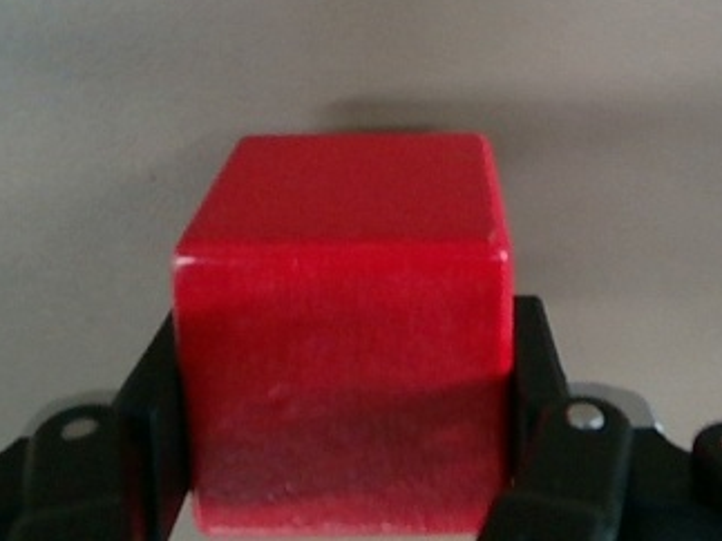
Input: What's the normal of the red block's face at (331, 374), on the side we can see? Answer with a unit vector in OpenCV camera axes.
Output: (-0.09, 0.45, -0.89)
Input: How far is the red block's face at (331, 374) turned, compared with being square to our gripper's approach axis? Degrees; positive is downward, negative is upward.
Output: 5
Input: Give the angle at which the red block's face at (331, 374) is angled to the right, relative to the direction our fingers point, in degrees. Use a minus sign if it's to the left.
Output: -2
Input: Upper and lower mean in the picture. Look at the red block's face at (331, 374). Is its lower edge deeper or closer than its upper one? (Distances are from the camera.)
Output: Deeper.
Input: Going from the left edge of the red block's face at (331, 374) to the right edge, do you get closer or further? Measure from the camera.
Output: Closer.
